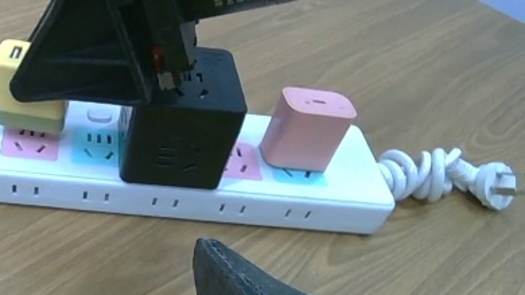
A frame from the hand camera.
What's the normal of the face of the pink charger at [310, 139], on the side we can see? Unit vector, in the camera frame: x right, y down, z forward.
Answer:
(0.10, 0.73, -0.68)
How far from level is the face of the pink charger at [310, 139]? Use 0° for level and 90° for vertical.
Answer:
86°
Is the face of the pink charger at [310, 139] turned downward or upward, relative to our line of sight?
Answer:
downward
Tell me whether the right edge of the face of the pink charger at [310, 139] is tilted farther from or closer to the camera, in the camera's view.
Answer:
farther from the camera
